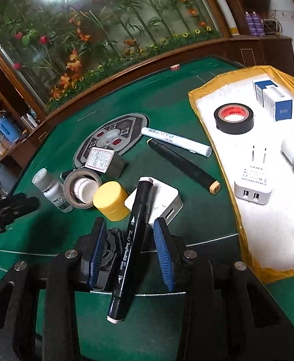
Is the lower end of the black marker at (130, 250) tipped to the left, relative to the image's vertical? Yep
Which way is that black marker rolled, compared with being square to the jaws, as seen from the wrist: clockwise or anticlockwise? Clockwise
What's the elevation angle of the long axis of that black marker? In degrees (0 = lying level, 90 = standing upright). 10°
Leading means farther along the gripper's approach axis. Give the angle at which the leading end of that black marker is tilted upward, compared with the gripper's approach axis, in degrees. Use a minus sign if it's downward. 50
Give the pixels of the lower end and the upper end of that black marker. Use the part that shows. (111, 322) and (147, 177)
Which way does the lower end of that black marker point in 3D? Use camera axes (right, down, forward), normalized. [-0.19, 0.88, -0.44]
